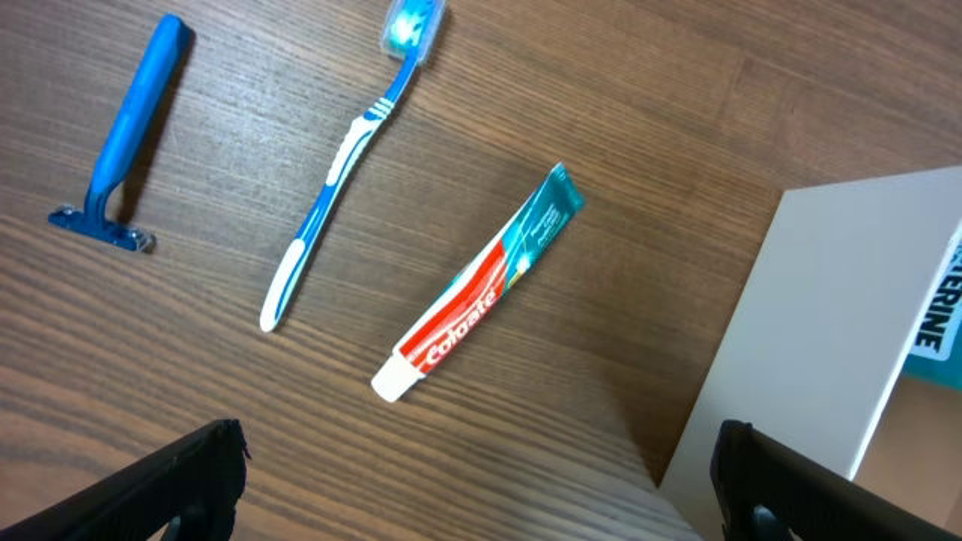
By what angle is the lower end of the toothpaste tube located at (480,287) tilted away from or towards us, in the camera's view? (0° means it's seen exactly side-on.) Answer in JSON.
{"direction": "towards", "degrees": 1}

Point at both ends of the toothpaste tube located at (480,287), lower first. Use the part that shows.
(380,395) and (578,179)

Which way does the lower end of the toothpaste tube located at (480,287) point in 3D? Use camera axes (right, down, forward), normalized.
(-0.68, 0.74, -0.04)

